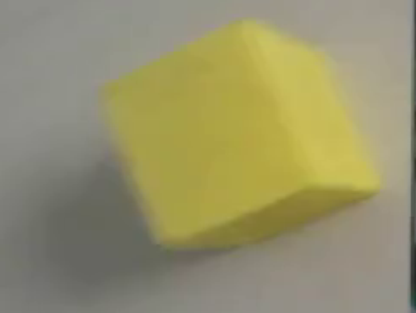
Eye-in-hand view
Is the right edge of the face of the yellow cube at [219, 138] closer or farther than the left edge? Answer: closer
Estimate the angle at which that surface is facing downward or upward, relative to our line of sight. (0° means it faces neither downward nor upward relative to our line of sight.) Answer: 7° upward
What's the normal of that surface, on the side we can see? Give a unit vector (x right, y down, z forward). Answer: [-0.51, -0.08, -0.86]
